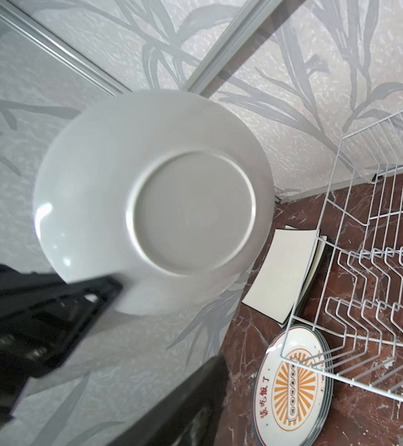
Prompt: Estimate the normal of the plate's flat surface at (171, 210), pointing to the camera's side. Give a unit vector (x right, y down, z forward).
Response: [0.36, 0.25, -0.90]

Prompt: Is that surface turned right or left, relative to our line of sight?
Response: right

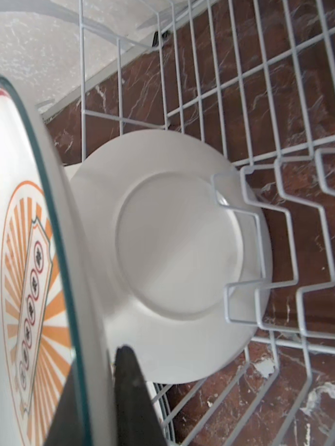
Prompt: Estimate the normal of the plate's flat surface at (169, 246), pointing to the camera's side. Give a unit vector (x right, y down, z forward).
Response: [0.39, -0.17, -0.91]

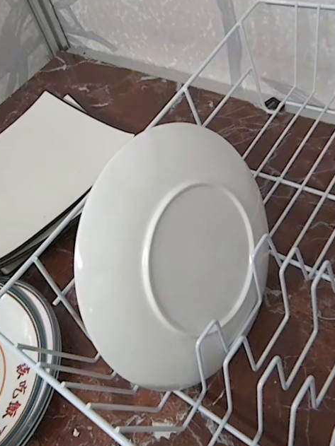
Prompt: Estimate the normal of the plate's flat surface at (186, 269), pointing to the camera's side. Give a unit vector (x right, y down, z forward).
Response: [0.62, 0.02, -0.79]

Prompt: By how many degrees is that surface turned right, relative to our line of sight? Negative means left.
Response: 41

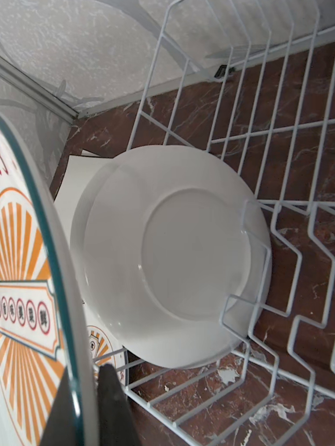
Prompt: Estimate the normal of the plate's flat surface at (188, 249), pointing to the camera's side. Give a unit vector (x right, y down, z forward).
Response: [0.46, -0.11, -0.88]

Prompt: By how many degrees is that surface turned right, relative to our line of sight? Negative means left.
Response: 31

